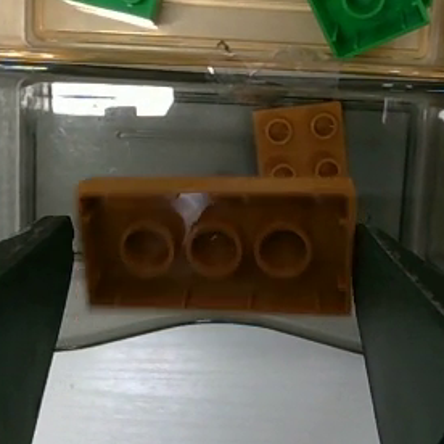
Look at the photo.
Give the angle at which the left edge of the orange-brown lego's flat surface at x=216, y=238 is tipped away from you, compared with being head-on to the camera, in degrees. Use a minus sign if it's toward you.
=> 0
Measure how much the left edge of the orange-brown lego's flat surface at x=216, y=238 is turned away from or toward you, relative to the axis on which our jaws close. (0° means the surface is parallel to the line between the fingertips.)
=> 2° toward me
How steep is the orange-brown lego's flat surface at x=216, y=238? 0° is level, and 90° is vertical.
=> 13°
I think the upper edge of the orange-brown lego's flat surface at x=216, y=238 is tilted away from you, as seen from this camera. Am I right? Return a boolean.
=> False
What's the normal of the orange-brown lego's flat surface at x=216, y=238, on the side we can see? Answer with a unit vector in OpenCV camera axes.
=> [0.01, 0.44, -0.90]
